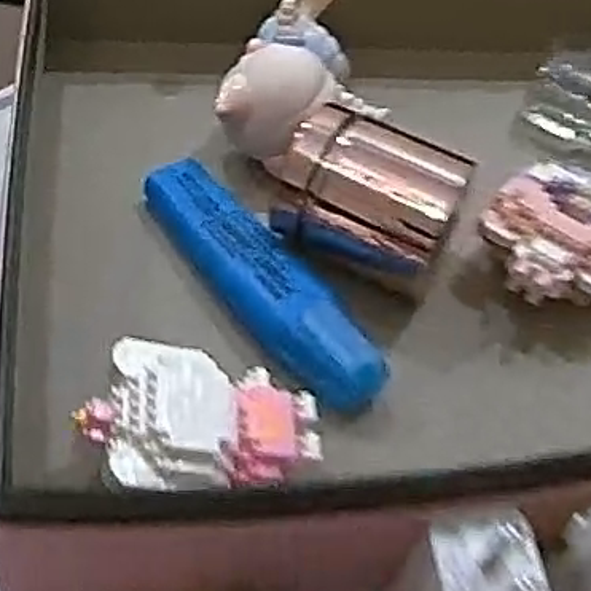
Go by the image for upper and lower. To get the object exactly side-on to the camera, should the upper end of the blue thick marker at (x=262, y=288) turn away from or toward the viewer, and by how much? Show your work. Ends: upper (x=154, y=169); lower (x=372, y=404)
Axis, lower to upper (right, down, forward): x=-0.60, y=-0.64, z=0.48
Result: turn it 31 degrees toward the viewer
